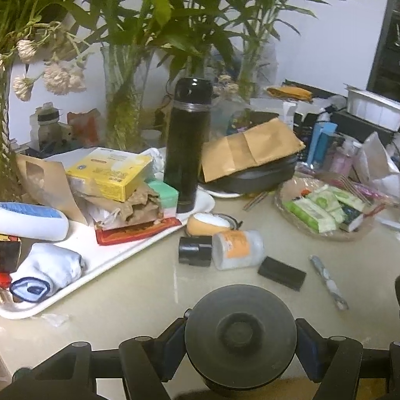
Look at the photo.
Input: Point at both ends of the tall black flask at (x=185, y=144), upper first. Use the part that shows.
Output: (x=192, y=77) and (x=182, y=212)
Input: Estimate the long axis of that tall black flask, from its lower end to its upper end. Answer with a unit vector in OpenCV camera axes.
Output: [0.06, -0.89, -0.45]
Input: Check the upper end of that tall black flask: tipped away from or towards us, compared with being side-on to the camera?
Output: Towards
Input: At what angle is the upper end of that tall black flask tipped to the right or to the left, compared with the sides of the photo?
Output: Right by 4 degrees
